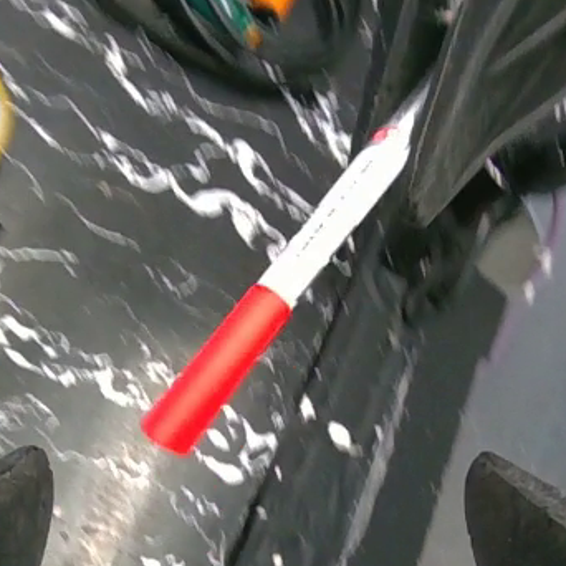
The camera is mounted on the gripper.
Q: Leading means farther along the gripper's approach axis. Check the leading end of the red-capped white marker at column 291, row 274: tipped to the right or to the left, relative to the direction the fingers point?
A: To the right.
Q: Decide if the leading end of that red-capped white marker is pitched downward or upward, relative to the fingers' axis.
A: Upward.
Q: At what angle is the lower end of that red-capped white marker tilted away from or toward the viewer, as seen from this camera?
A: 22 deg toward the viewer.
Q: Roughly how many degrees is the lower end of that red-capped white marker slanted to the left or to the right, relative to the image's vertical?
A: 38 deg to the left.
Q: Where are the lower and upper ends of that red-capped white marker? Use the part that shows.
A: column 158, row 445 and column 434, row 91
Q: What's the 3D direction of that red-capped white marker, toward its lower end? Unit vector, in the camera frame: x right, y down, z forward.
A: [-0.58, 0.74, -0.32]
